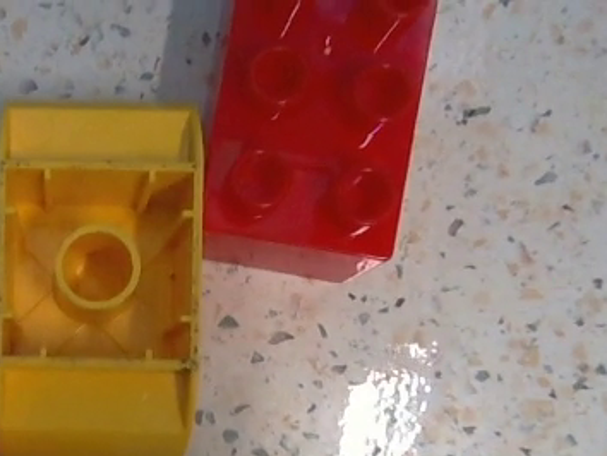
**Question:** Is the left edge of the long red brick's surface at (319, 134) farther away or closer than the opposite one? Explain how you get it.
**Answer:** Normal (right, down, forward): [0.31, -0.21, -0.93]
Result: Closer

